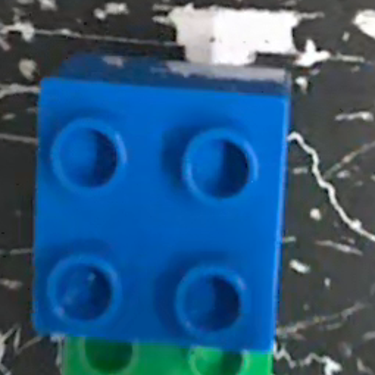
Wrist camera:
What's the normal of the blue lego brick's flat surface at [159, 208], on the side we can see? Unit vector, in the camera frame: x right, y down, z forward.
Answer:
(-0.11, 0.25, -0.96)
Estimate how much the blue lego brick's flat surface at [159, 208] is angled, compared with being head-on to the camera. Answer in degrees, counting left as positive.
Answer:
8
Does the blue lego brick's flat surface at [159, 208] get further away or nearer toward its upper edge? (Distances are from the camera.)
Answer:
Nearer.
